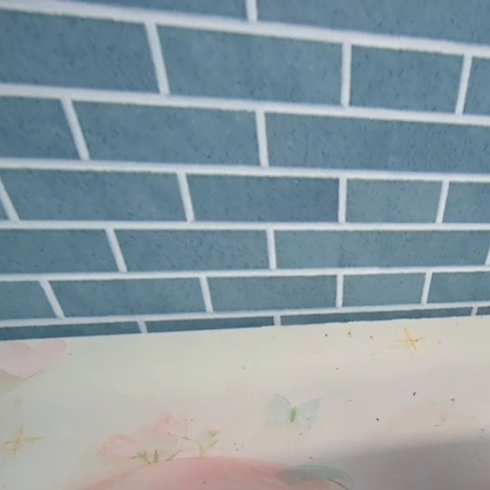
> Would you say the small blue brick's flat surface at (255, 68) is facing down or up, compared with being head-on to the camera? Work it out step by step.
Normal (right, down, forward): (-0.01, 0.44, -0.90)
Result: Down
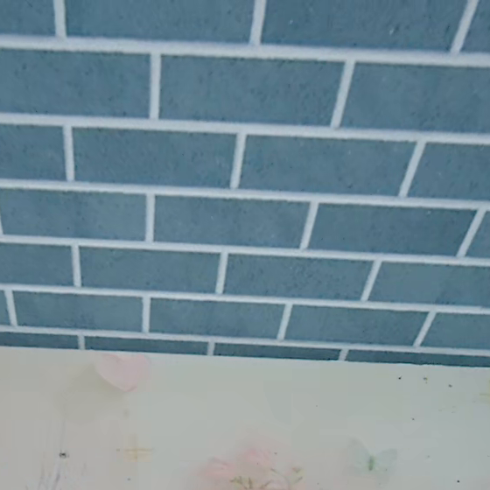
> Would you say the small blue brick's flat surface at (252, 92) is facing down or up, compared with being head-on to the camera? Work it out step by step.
Normal (right, down, forward): (0.06, 0.51, -0.86)
Result: Down
